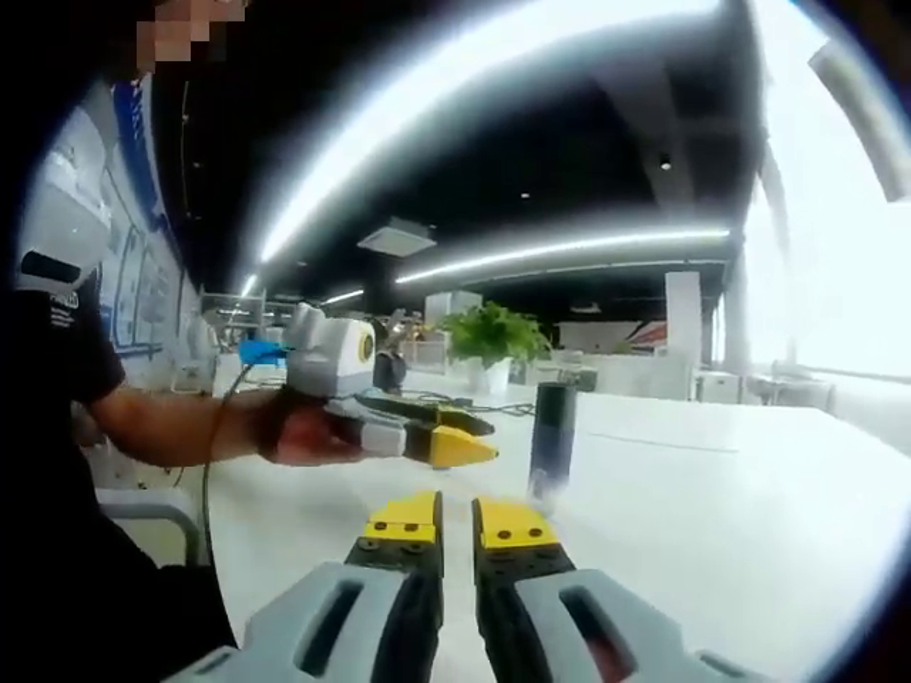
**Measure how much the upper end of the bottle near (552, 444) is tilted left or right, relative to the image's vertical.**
right by 4°

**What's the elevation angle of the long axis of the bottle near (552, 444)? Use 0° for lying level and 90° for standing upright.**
89°

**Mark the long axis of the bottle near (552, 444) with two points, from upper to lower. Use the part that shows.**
(555, 381) and (546, 505)

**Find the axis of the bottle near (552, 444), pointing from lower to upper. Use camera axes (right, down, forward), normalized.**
x=0.01, y=-1.00, z=0.04

